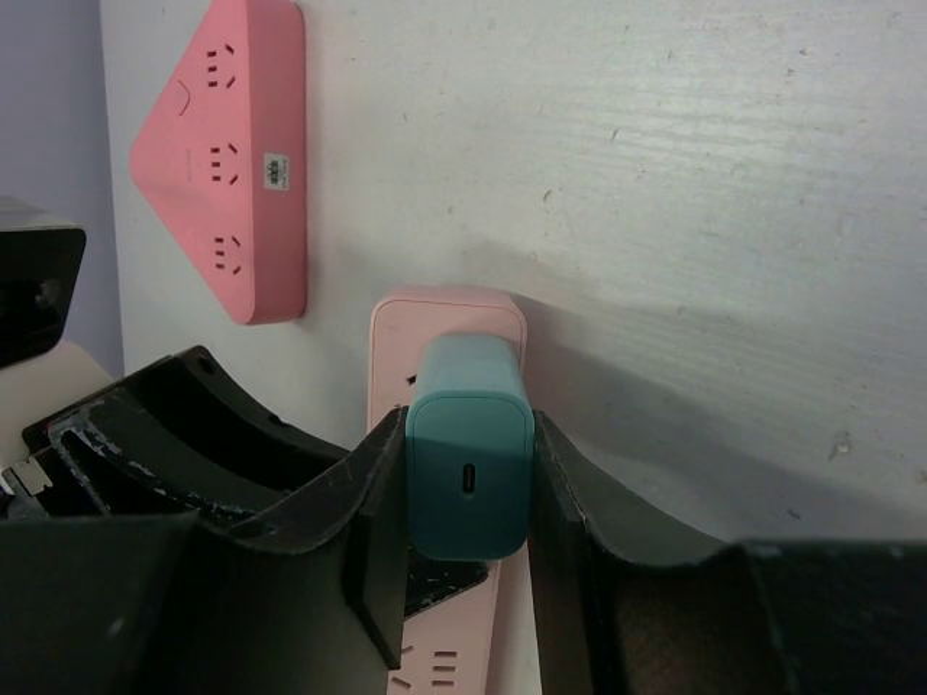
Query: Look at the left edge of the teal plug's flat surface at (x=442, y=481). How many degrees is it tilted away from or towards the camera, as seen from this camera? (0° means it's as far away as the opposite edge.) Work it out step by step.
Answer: Normal (right, down, forward): x=-0.04, y=0.21, z=-0.98
Result: away by 5°
